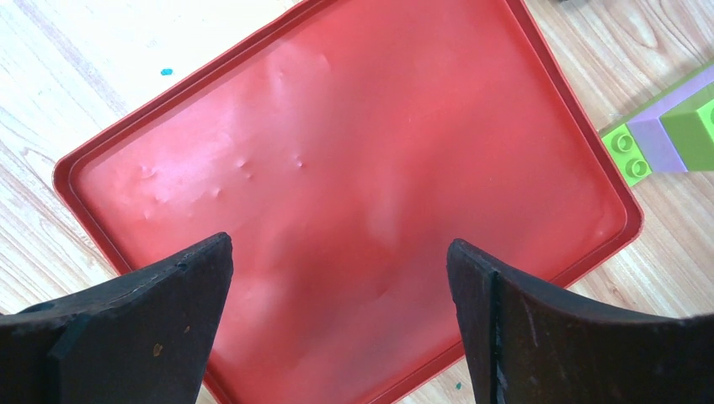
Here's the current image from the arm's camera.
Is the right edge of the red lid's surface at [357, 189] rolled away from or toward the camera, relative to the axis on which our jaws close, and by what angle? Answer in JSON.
{"direction": "away", "degrees": 4}
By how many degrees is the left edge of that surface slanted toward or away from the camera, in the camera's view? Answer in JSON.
{"direction": "toward", "degrees": 4}
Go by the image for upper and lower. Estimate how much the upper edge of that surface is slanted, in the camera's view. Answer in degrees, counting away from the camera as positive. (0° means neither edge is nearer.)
-2
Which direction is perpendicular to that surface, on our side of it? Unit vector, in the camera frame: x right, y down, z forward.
(0.07, 0.07, -0.99)
